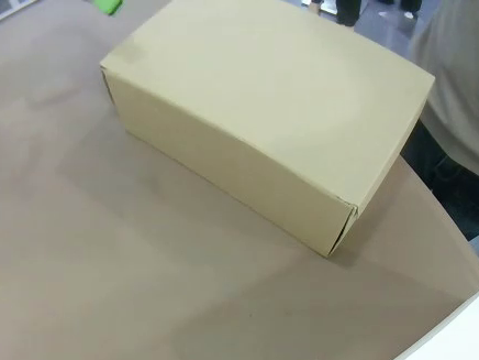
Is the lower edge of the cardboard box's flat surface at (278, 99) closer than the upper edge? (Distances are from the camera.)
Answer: yes
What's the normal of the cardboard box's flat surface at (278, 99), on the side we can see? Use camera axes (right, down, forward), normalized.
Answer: [-0.04, -0.50, -0.86]
